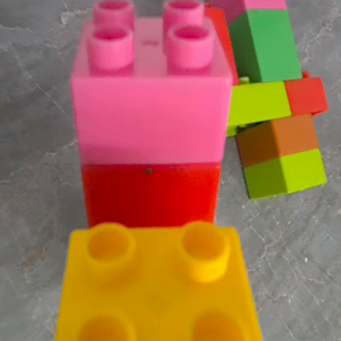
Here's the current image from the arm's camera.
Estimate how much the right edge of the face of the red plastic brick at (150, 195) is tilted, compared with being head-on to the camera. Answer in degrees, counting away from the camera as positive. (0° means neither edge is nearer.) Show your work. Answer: Normal (right, down, forward): [-0.02, 0.59, -0.81]
Result: -5
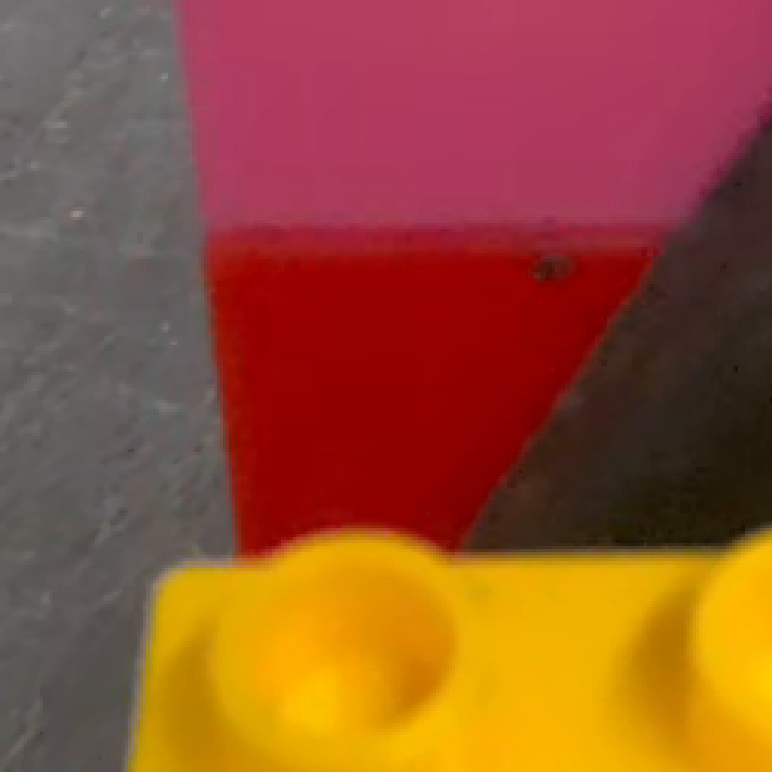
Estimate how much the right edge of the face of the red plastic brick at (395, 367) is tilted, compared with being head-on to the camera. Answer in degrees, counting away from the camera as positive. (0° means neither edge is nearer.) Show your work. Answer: Normal (right, down, forward): [0.01, 0.67, -0.74]
Result: 1
